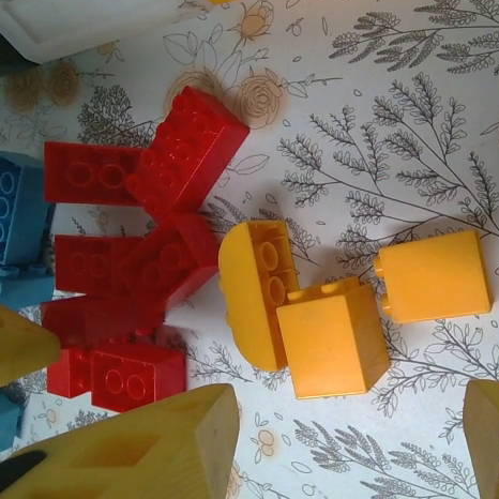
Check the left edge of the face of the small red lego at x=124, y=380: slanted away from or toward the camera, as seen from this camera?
Away.

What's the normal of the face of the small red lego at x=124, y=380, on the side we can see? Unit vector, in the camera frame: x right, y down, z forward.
[-0.57, 0.06, -0.82]

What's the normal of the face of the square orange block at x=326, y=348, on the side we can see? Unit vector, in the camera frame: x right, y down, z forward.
[-0.58, 0.06, -0.82]

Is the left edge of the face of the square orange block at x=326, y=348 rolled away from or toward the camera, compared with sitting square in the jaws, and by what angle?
22° away.

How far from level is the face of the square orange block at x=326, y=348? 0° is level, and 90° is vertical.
0°.

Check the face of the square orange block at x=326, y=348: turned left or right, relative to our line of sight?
Left.

